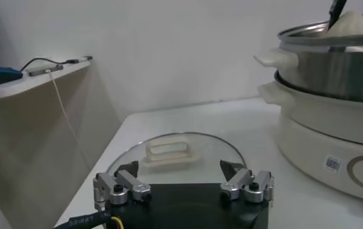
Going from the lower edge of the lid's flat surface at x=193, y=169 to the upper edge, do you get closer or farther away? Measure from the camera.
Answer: farther away
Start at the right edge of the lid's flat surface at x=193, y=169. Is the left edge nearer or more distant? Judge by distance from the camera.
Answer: more distant
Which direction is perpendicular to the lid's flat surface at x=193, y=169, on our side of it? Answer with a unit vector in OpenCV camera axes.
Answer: (-0.15, -0.90, -0.41)
